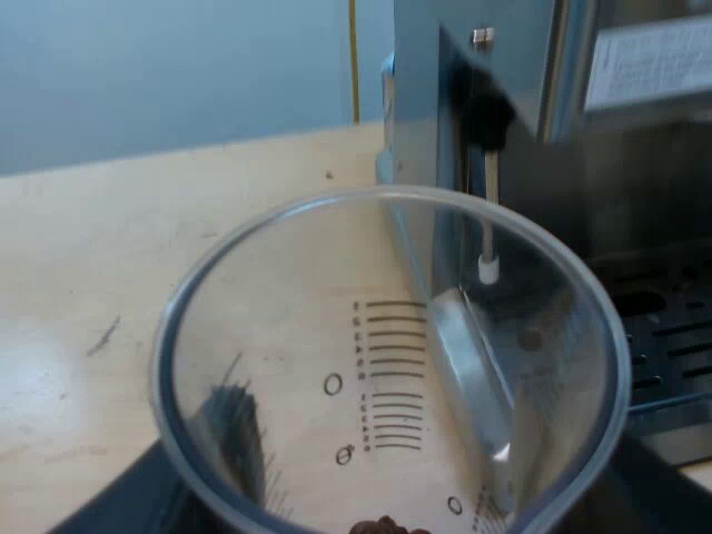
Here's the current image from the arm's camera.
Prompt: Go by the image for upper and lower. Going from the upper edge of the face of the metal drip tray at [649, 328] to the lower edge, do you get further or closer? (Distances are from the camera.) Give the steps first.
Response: Normal (right, down, forward): [-0.07, -0.72, -0.69]
Result: closer

